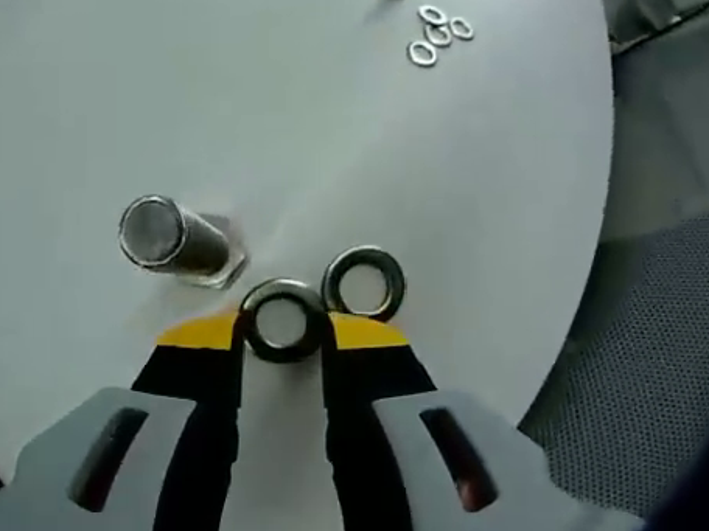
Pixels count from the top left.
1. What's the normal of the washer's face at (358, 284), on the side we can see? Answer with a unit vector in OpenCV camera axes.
(0.24, -0.02, -0.97)
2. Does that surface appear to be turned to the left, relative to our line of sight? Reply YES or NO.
NO
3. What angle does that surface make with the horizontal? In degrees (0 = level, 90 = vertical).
2 deg
